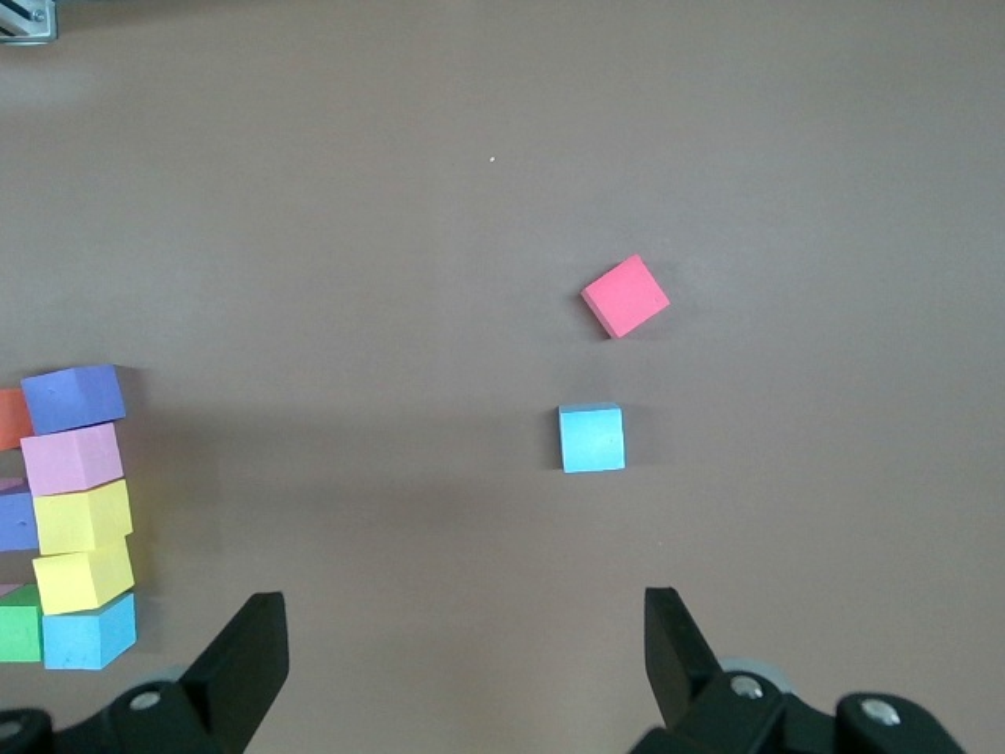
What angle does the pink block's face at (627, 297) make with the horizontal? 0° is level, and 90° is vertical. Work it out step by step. Normal (right, down, forward): [-0.06, 0.06, -1.00]
Up: [-0.06, 0.07, -1.00]
Result: 1 deg
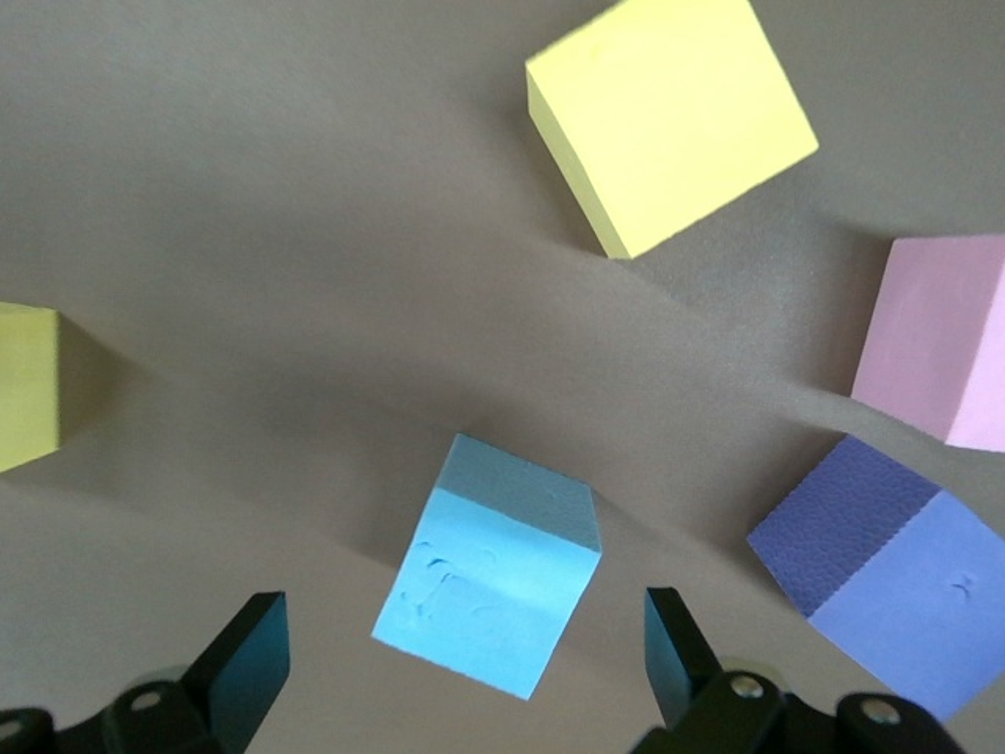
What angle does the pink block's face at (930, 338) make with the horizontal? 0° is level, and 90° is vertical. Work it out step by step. Normal (right, down, forward): [-0.99, -0.16, -0.03]
Up: [-0.06, 0.19, -0.98]
Result: 87 deg
